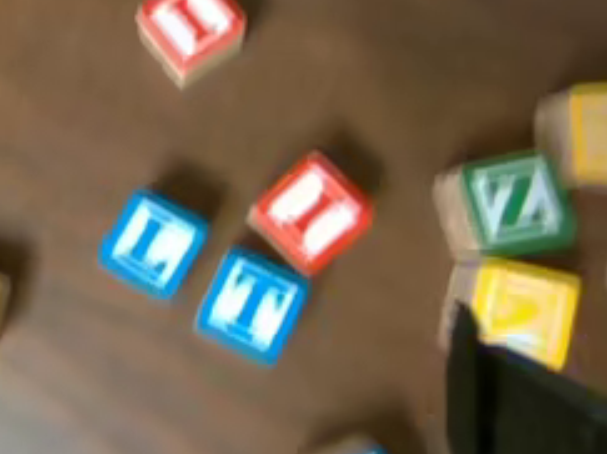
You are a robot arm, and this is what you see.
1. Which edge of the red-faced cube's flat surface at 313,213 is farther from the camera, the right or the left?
the right edge
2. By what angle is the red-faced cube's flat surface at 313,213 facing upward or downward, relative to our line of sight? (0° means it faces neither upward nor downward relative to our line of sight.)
upward by 2 deg
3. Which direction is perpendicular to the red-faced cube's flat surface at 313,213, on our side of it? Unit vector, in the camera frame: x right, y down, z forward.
x=0.14, y=-0.02, z=-0.99
